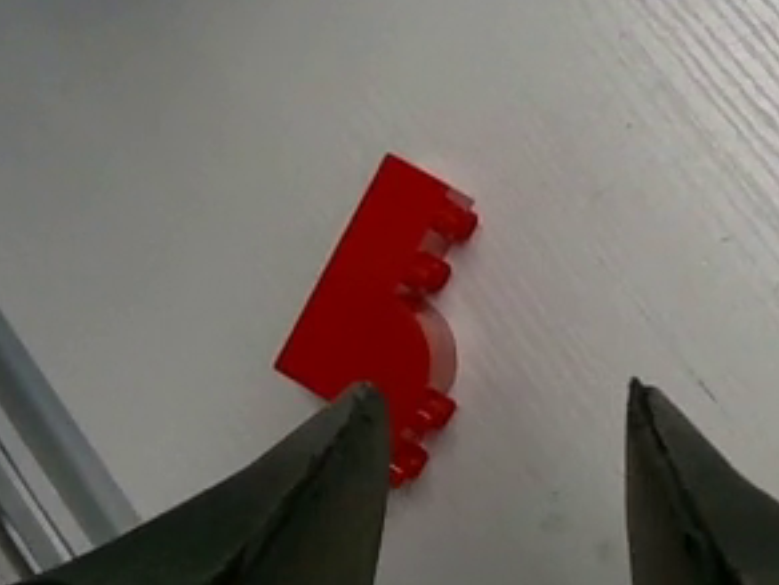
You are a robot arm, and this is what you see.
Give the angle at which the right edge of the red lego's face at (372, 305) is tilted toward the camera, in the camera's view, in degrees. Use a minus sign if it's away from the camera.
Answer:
14
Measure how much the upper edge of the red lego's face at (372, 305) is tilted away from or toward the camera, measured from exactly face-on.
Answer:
0 deg
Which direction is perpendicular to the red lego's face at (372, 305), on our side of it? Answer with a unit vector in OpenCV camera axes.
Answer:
x=-0.22, y=-0.02, z=-0.97
